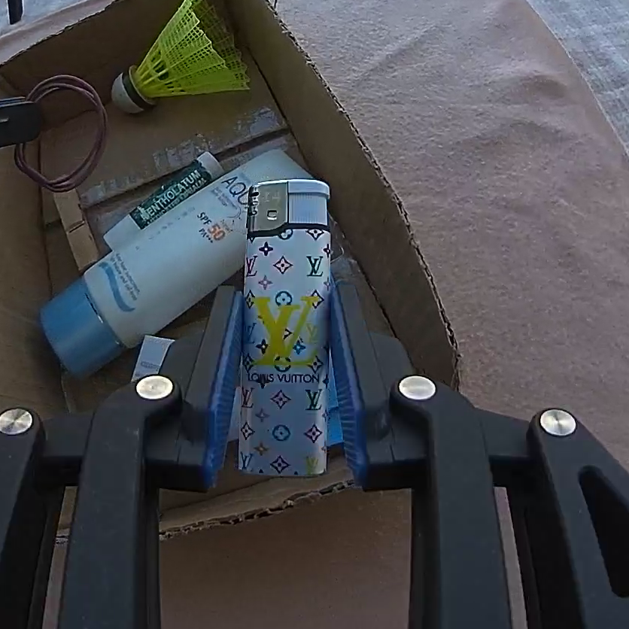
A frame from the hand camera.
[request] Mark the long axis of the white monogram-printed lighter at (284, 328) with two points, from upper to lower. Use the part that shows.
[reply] (289, 179) and (279, 476)
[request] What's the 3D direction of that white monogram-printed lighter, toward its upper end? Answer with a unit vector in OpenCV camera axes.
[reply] (0.02, -0.99, 0.12)
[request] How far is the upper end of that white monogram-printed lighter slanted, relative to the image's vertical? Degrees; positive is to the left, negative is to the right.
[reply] -2
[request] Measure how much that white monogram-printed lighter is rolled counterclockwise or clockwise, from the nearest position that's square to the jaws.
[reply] CW by 2 degrees
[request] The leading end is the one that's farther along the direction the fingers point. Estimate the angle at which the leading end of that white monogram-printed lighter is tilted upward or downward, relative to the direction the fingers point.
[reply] up by 52 degrees
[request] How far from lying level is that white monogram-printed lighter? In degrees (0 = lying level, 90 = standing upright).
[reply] 9 degrees
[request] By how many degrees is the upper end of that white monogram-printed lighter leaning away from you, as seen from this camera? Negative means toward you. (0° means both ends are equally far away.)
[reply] 5
